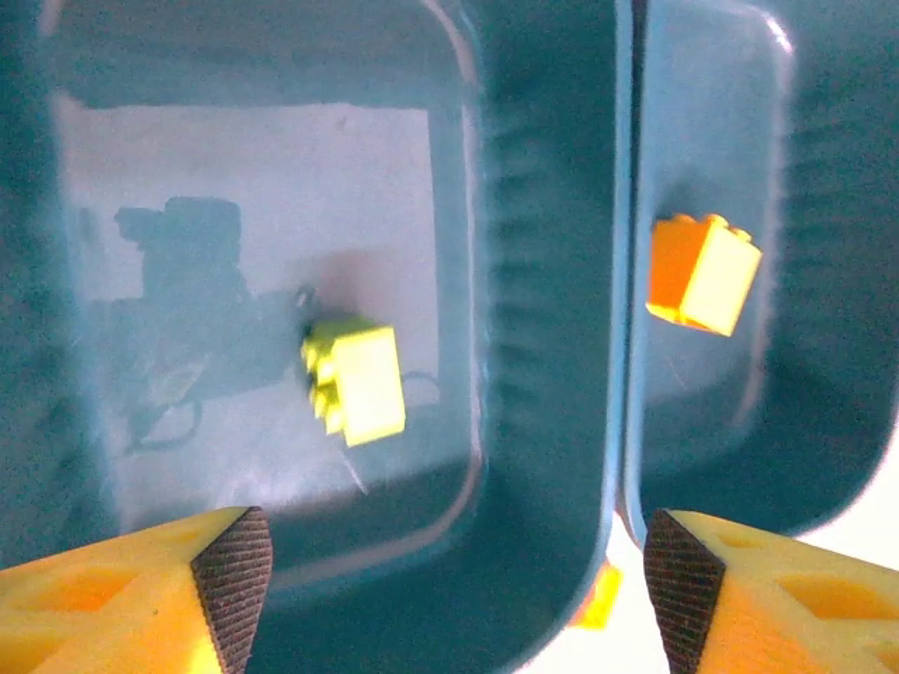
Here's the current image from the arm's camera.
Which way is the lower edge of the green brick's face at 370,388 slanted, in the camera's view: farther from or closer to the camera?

farther from the camera

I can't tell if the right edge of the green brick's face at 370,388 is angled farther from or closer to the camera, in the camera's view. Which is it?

farther from the camera

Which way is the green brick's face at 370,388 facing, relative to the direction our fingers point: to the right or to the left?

to the right

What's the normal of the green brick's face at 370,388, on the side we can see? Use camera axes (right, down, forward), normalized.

x=0.40, y=0.14, z=-0.91

